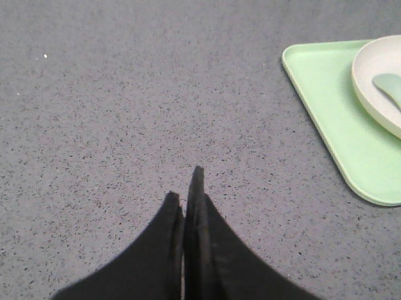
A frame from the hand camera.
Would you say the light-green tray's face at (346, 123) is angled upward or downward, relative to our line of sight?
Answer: up
